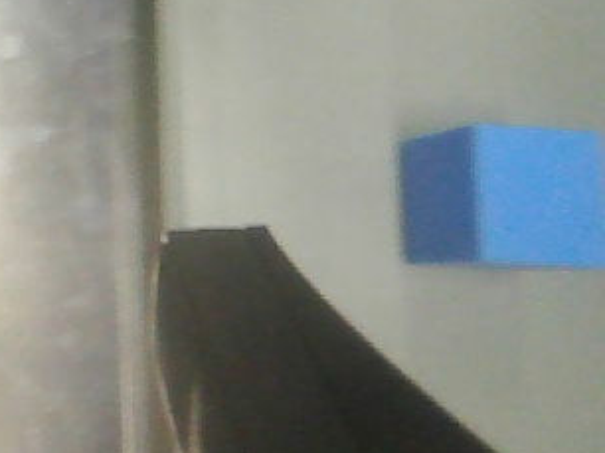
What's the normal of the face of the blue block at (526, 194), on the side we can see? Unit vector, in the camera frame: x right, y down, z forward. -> [0.48, -0.04, -0.88]
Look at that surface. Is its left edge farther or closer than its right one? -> Closer
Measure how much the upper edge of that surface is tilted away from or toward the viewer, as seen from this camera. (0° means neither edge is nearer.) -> 6° away
